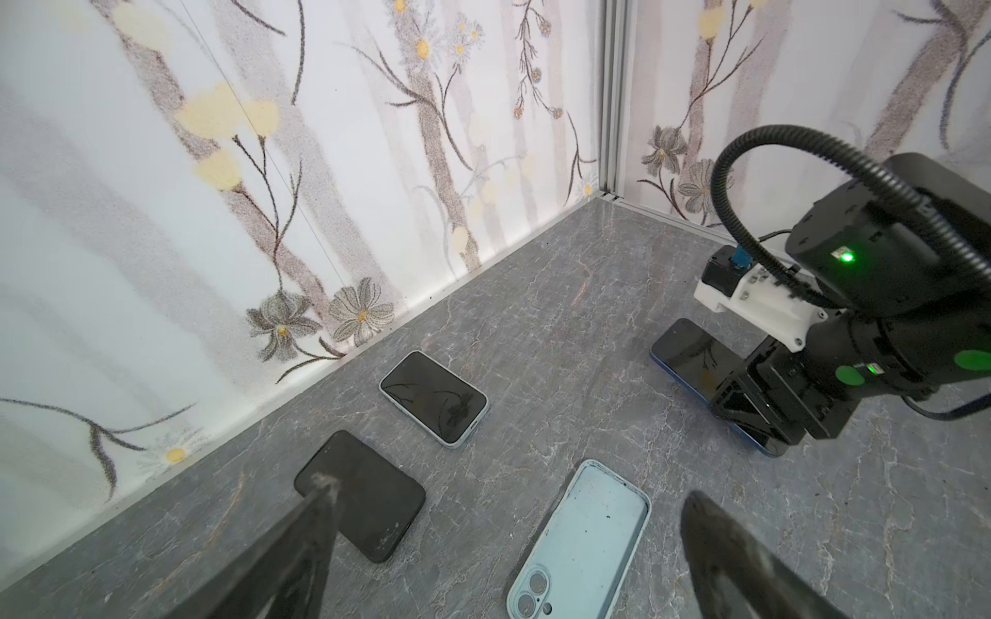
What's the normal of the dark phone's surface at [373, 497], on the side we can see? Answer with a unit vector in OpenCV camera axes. x=-0.15, y=-0.70, z=-0.69
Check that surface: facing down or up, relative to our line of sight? Up.
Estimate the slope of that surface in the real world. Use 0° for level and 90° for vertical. 1 deg.
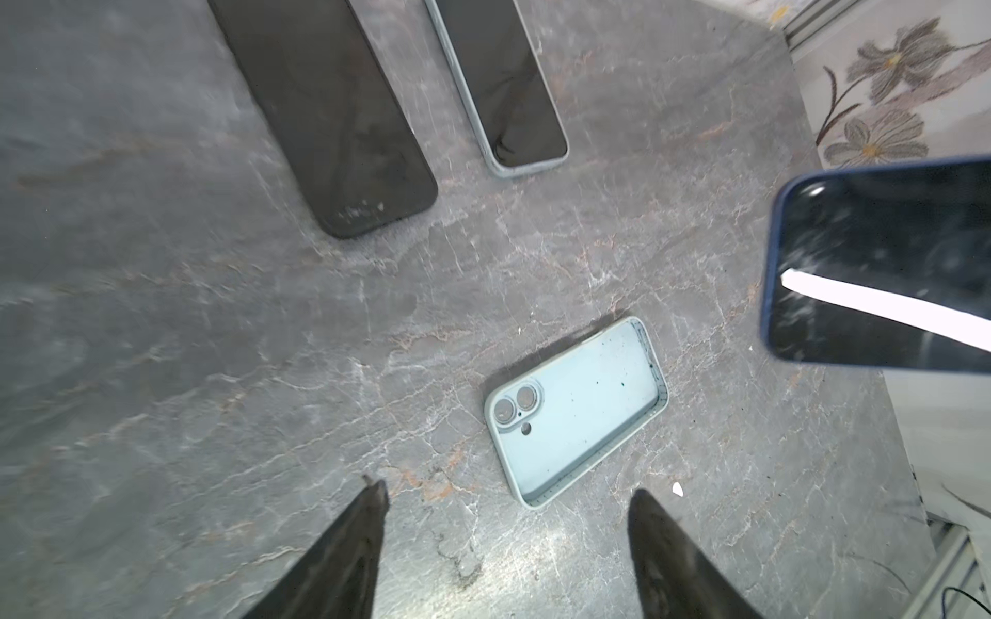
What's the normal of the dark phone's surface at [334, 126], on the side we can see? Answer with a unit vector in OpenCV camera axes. x=0.39, y=-0.15, z=-0.91
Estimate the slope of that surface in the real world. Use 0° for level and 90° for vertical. 1 deg.
